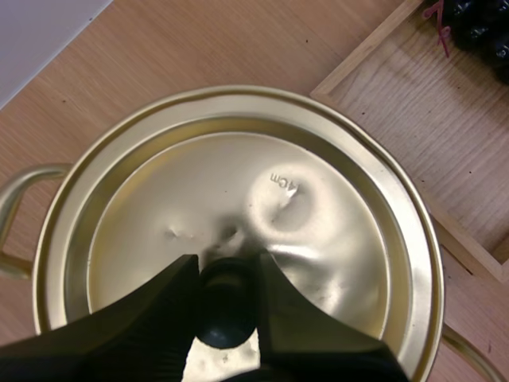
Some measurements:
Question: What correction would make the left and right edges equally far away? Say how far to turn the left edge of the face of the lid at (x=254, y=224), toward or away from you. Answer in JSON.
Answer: {"turn": "toward", "degrees": 3}

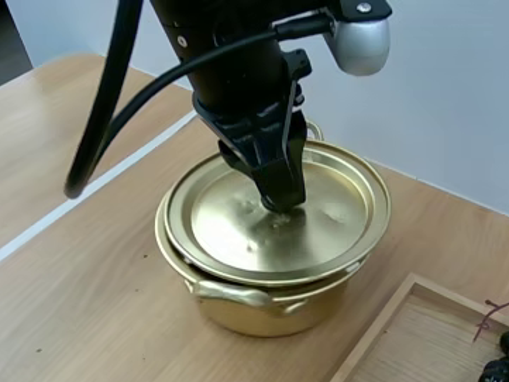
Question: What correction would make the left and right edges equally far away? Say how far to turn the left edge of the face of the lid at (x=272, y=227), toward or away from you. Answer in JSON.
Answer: {"turn": "toward", "degrees": 1}

